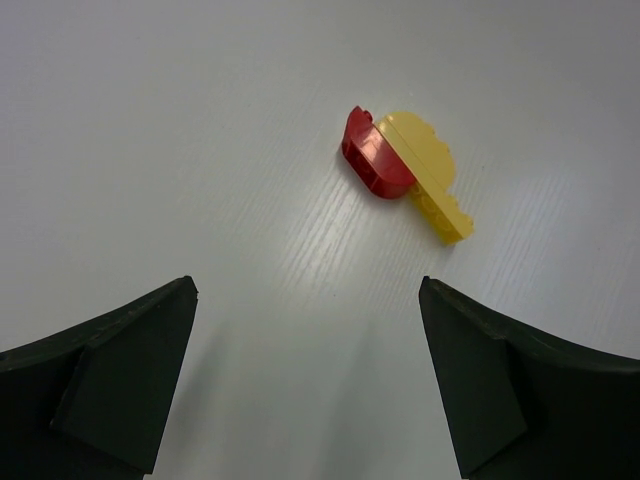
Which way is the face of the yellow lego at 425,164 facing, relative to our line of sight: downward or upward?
Upward.

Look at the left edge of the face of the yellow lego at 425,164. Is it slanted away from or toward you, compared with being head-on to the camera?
Toward me.

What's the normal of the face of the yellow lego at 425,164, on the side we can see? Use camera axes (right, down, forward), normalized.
[0.09, -0.16, -0.98]

